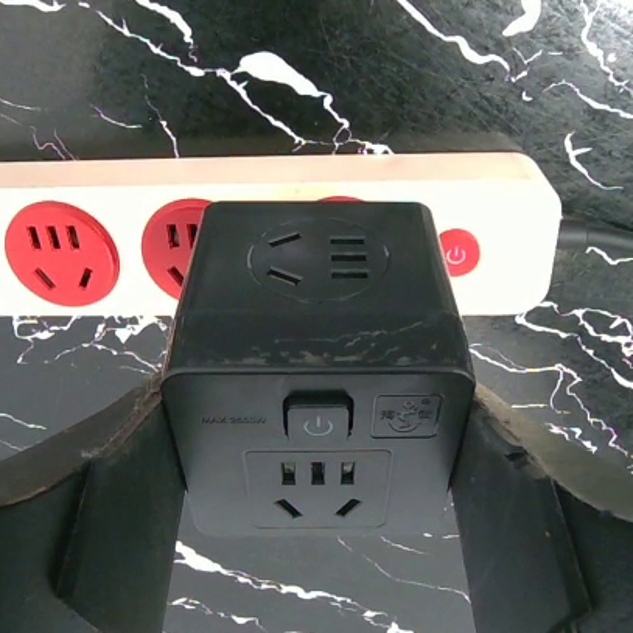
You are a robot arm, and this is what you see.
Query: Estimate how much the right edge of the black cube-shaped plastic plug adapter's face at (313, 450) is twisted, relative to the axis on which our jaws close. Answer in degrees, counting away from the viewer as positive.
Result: 0
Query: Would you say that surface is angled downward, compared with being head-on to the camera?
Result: Yes.
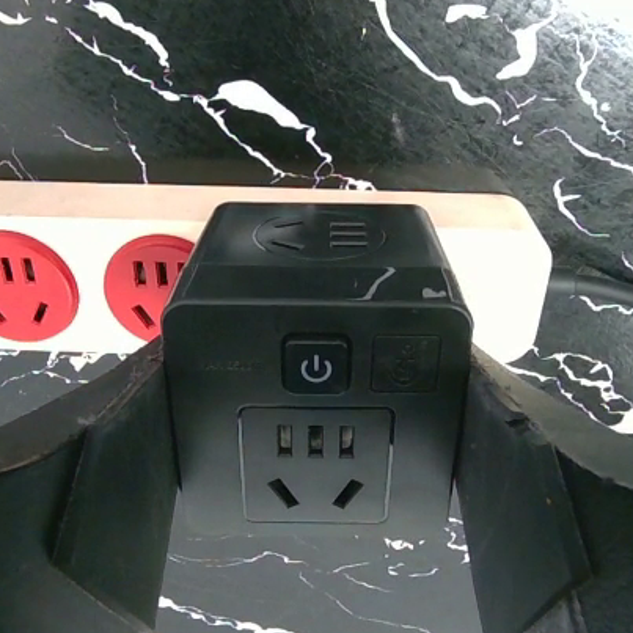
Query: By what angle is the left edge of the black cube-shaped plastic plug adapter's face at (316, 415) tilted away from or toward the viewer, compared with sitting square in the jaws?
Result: 0 deg.
